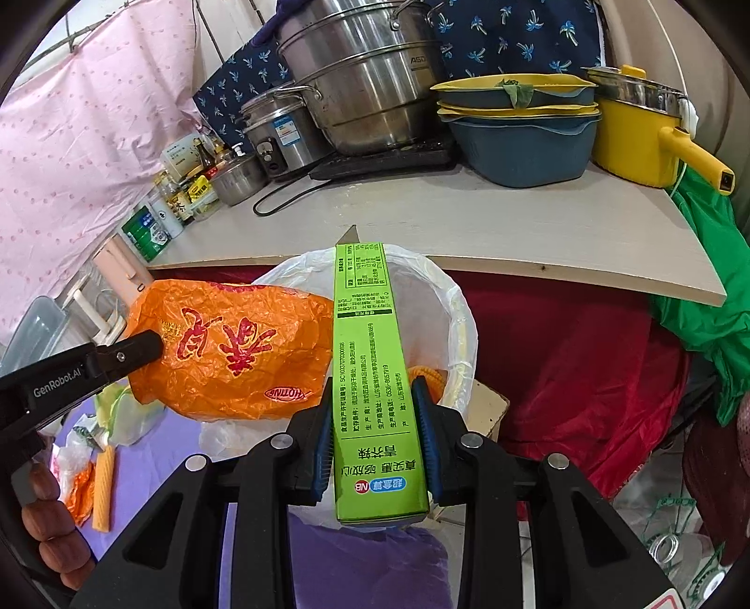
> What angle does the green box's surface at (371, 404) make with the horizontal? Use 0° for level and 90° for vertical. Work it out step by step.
Normal (right, down, forward): [-0.05, -0.72, -0.69]
Up: [-0.32, -0.68, -0.66]
Result: 16 deg.
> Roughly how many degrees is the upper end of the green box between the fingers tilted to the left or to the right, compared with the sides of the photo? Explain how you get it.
Ends: upper (357, 243); lower (387, 525)
Result: 6 deg to the left.
